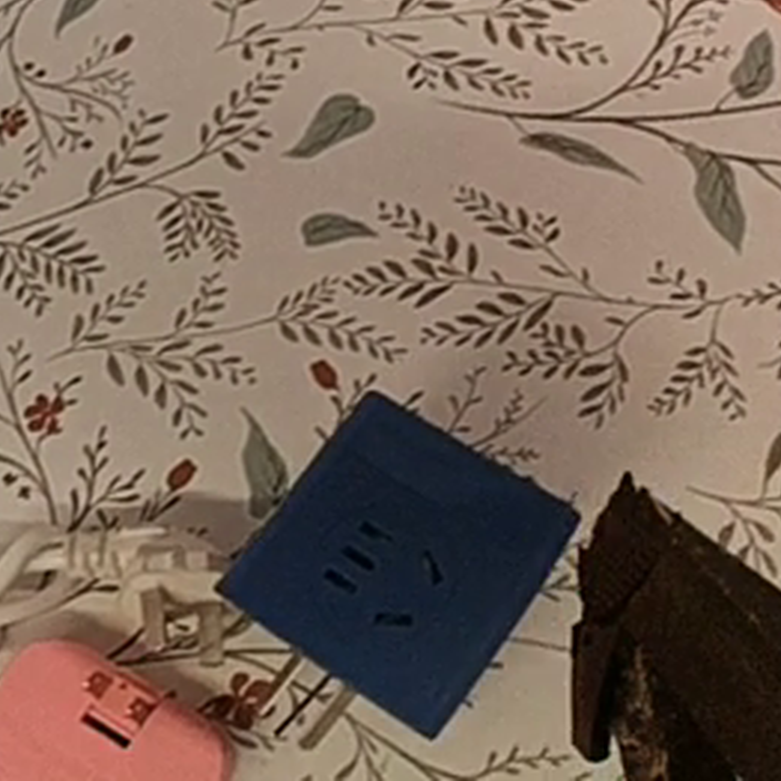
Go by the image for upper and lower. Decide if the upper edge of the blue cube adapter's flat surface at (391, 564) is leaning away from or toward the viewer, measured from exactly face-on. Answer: Away.
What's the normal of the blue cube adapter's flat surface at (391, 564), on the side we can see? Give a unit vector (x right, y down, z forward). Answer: (-0.04, -0.32, -0.94)
